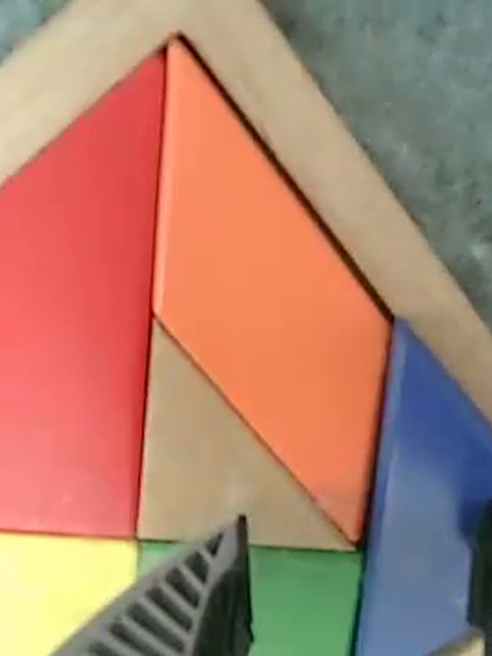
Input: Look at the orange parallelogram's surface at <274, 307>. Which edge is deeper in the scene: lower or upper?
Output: The lower edge.
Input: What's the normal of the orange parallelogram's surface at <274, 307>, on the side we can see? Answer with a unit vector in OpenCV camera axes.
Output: x=-0.02, y=0.25, z=-0.97
